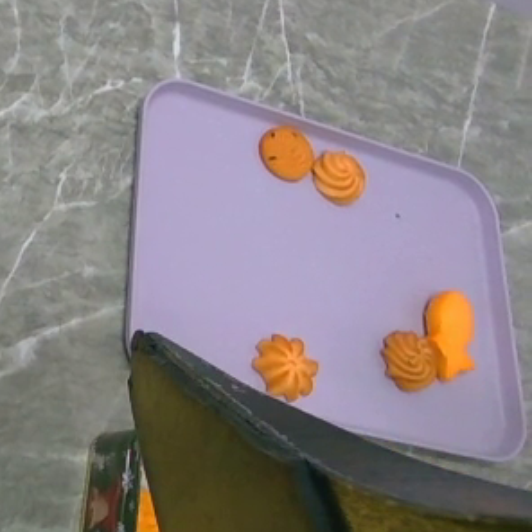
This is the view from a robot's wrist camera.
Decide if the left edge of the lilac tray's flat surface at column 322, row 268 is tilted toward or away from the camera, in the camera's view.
toward
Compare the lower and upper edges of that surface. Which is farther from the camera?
upper
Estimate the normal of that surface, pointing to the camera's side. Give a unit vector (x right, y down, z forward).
[0.62, -0.29, -0.73]
